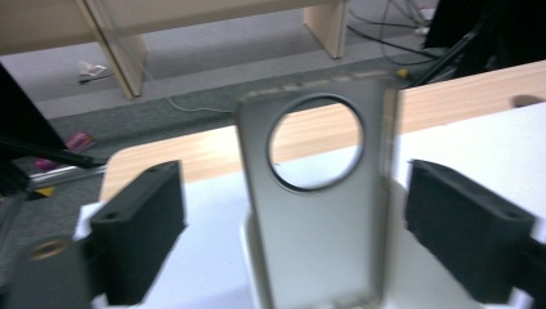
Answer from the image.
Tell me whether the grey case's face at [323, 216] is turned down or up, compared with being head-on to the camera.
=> Down.
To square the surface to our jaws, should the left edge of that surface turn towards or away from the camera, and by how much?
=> Turn it away from the camera by 12 deg.
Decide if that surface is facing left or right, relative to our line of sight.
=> Right.
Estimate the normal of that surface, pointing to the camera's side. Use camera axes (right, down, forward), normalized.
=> [0.21, 0.28, -0.94]
